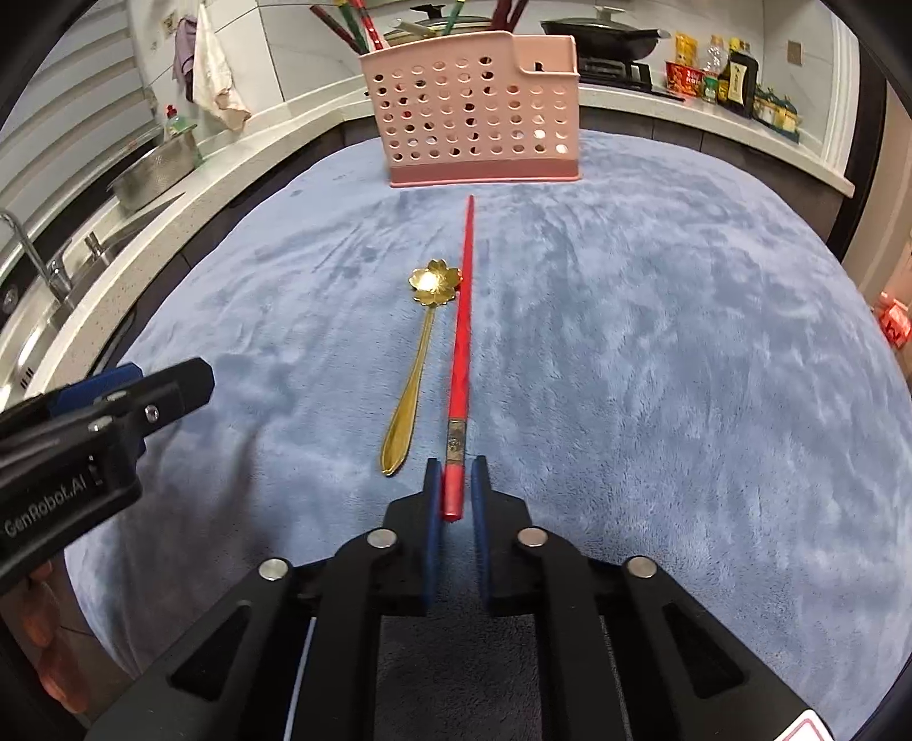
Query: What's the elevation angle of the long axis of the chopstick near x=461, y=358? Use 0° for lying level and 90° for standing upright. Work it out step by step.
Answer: Ends: lower x=451, y=522; upper x=471, y=195
Axis, upper to lower (right, down, forward): [-0.06, 0.79, -0.61]
Up: [-0.14, -0.61, -0.78]
Result: 0 degrees
